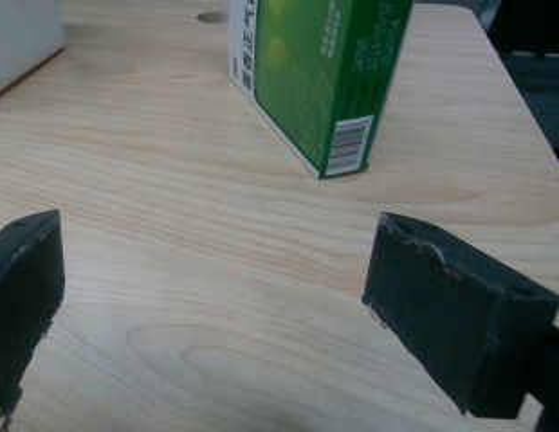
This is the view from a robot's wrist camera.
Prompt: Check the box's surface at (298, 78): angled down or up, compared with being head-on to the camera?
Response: Down

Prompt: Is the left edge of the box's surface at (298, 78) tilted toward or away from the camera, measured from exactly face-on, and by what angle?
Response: Away by 62 degrees

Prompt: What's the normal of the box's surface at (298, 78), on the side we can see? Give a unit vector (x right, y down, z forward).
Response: [-0.90, 0.21, -0.37]

